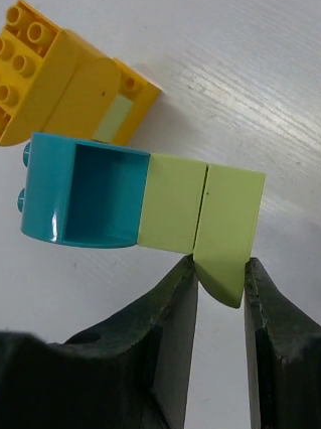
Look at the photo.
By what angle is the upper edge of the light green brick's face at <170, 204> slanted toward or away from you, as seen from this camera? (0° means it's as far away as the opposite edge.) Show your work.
Normal (right, down, forward): [-0.16, 0.08, -0.98]
Result: Toward me by 3 degrees
